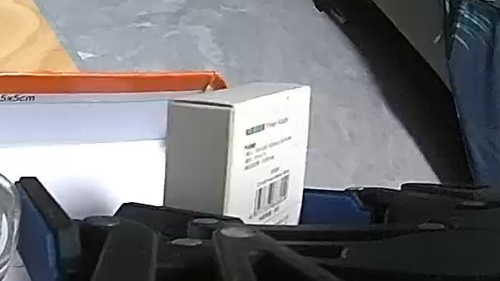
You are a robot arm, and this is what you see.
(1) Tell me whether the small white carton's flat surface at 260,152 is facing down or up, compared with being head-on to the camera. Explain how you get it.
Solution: Normal (right, down, forward): (0.85, 0.15, -0.50)
Result: Down.
